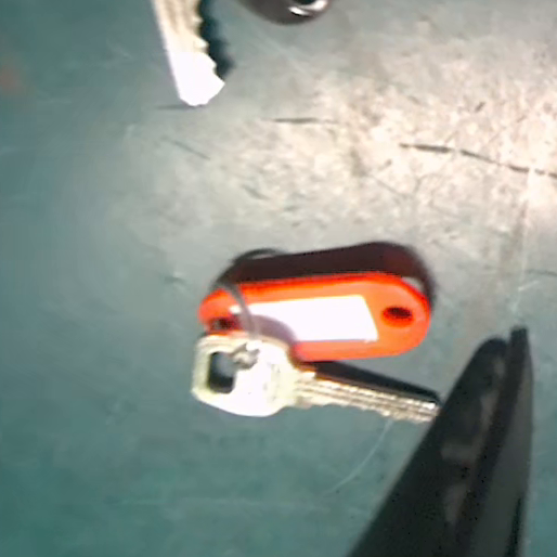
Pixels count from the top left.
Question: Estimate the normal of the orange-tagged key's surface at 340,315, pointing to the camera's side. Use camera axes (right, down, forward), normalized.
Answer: (-0.32, 0.71, -0.63)

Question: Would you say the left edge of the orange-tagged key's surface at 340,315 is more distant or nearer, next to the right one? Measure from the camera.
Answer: more distant

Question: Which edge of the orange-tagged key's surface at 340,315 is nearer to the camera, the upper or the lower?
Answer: upper

